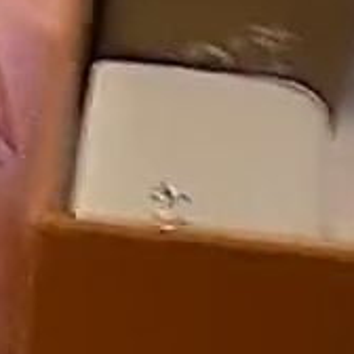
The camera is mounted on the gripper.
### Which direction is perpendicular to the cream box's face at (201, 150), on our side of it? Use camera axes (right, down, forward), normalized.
x=0.21, y=-0.77, z=-0.60

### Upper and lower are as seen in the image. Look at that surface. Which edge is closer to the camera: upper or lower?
the lower edge

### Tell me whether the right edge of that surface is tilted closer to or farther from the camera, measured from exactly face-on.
farther from the camera

